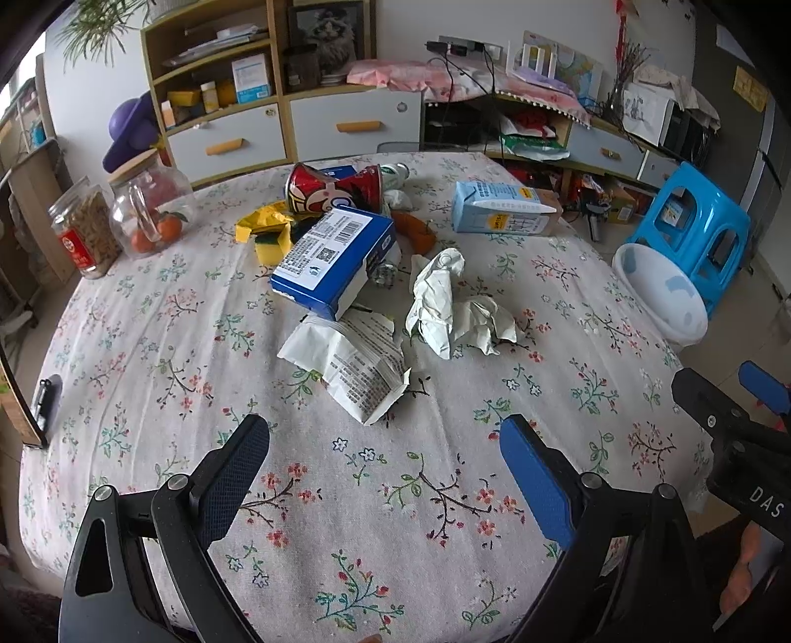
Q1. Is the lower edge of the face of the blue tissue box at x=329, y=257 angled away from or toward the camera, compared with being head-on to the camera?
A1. Toward.

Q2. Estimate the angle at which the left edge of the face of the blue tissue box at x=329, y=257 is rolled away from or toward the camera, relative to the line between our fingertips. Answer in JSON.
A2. {"direction": "away", "degrees": 3}

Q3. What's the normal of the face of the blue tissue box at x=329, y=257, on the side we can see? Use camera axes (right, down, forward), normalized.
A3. [-0.02, -0.50, -0.87]

